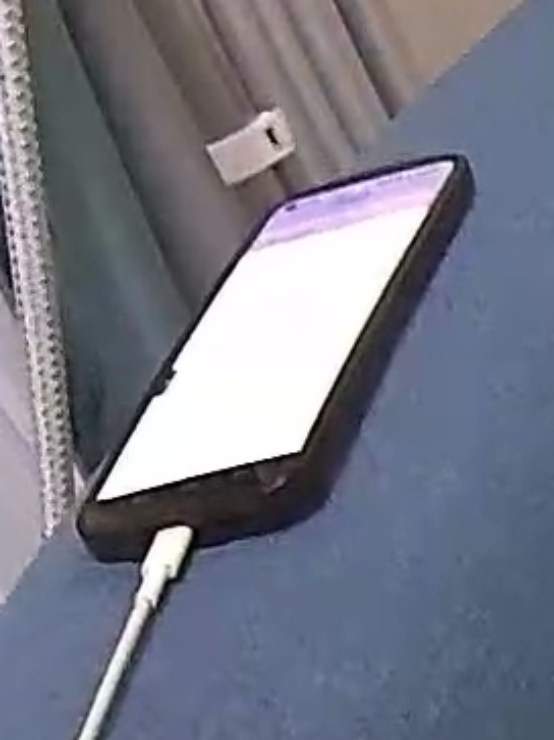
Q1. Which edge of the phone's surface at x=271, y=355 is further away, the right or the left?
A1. Left.

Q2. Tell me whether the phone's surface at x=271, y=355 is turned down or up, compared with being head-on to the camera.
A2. Up.

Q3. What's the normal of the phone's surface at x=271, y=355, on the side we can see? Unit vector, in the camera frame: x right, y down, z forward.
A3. (-0.41, -0.79, -0.45)

